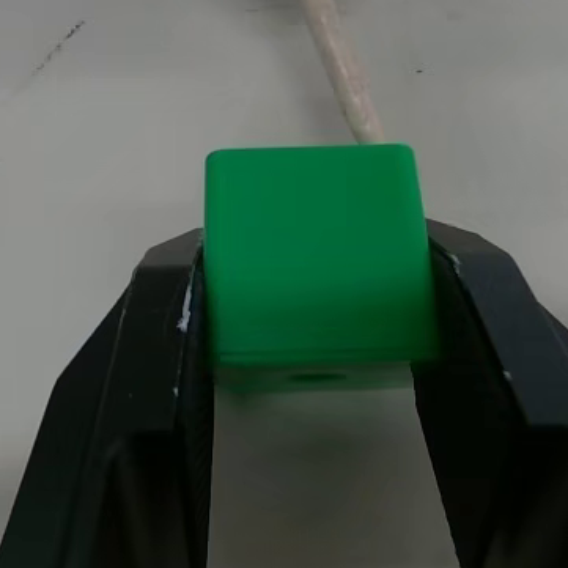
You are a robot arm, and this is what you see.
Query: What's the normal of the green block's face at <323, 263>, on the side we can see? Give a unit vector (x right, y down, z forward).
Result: [0.00, -0.24, -0.97]
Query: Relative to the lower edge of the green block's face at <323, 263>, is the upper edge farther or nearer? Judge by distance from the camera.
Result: Farther.
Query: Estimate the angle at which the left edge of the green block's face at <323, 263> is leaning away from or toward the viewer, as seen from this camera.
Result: Toward the viewer by 3 degrees.
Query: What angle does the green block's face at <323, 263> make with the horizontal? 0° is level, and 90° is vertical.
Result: 5 degrees.
